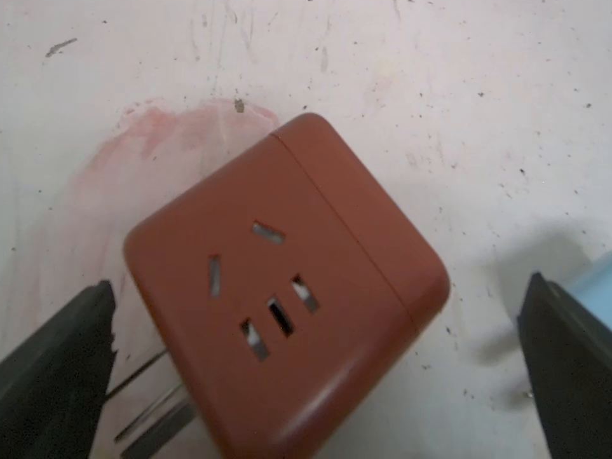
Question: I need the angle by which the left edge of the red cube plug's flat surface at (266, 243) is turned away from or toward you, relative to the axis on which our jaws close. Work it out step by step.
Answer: Normal (right, down, forward): [0.08, -0.27, -0.96]
Line between the fingertips: [1.00, 0.00, -0.03]
Result: Toward me by 6 degrees.

